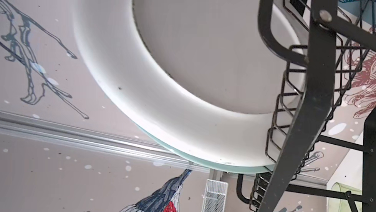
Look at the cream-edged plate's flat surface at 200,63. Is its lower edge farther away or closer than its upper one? closer
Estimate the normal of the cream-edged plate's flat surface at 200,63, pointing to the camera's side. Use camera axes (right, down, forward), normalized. (0.00, -0.54, -0.84)
